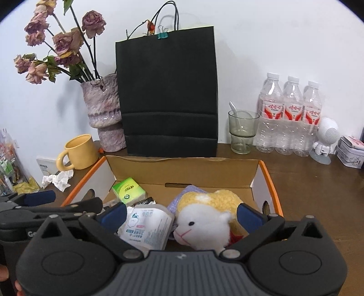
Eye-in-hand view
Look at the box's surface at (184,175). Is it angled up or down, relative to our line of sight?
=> down
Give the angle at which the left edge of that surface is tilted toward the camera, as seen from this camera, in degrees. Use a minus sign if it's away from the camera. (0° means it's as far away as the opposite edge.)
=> -11
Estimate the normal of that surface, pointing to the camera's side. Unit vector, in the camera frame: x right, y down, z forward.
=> (-0.17, 0.47, -0.87)
